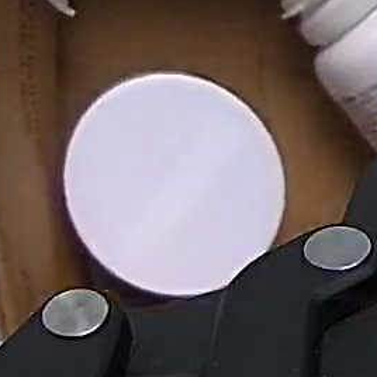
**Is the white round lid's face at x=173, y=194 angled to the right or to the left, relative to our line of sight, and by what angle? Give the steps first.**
Normal (right, down, forward): x=0.09, y=0.14, z=-0.99
Result: To the right by 4°

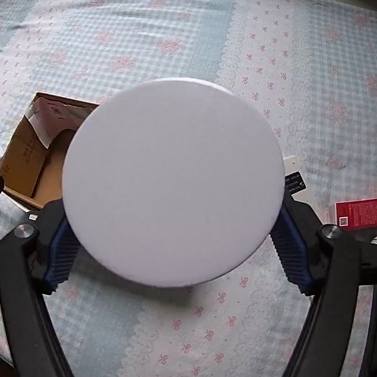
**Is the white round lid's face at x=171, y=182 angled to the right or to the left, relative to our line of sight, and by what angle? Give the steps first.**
Normal (right, down, forward): x=-0.02, y=-0.06, z=-1.00
Result: To the left by 4°

